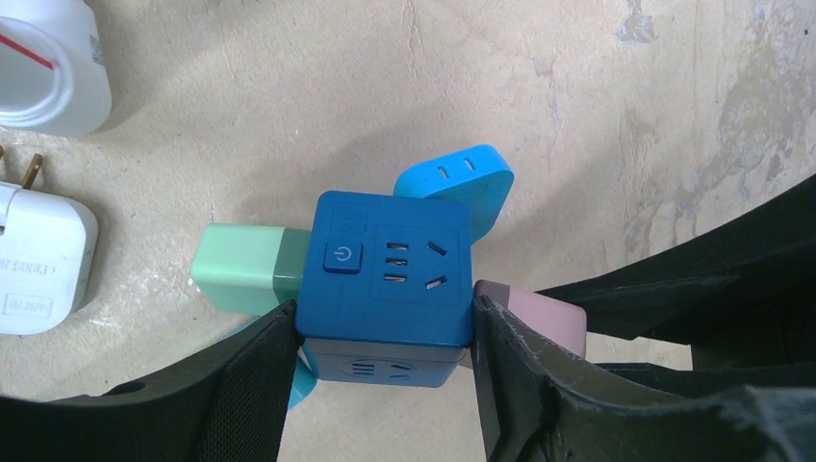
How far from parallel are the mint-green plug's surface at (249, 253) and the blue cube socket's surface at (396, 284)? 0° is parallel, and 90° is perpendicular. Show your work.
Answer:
Normal (right, down, forward): [0.01, -0.47, -0.88]
Other normal: [0.09, -0.50, -0.86]
Result: 5 degrees.
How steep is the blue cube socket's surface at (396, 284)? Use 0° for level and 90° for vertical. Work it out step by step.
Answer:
Normal (right, down, forward): [0.09, -0.50, -0.86]
Up: [0.31, 0.10, -0.95]
Result: 37 degrees.
